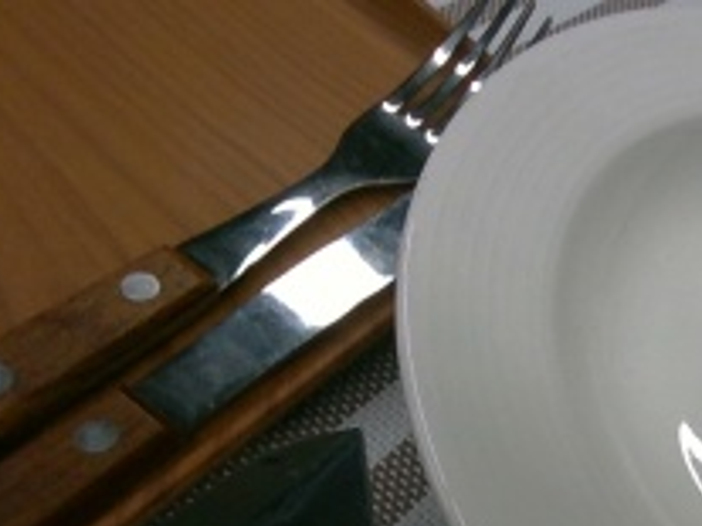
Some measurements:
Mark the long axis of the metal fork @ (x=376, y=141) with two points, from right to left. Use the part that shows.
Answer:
(x=535, y=7) and (x=214, y=280)
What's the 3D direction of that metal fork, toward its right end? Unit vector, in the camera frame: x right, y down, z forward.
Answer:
(0.63, -0.65, 0.43)
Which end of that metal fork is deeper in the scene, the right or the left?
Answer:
right
